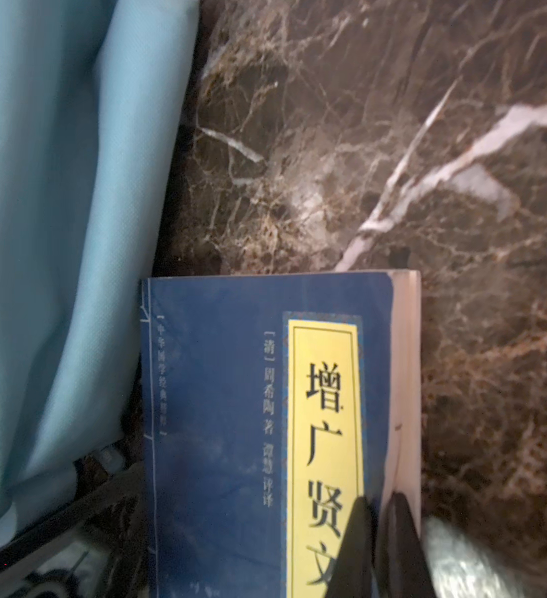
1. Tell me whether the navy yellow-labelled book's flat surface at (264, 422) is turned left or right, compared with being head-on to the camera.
left
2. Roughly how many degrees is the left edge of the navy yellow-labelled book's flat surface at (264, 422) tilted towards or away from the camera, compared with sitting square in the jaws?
away by 27 deg
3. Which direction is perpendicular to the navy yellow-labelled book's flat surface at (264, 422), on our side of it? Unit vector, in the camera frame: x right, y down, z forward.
x=-0.68, y=0.03, z=-0.73
